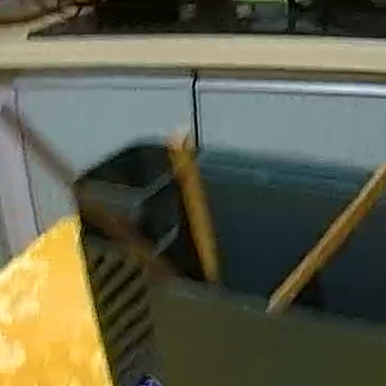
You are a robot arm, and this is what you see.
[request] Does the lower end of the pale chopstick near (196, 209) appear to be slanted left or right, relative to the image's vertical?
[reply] right
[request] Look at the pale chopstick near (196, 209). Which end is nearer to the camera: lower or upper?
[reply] upper
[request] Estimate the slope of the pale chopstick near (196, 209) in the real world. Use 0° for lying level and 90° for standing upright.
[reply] 73°
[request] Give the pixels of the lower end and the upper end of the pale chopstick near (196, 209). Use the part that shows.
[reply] (216, 285) and (177, 134)
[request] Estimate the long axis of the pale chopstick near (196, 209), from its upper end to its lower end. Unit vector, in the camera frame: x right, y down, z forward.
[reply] x=0.20, y=0.76, z=0.62
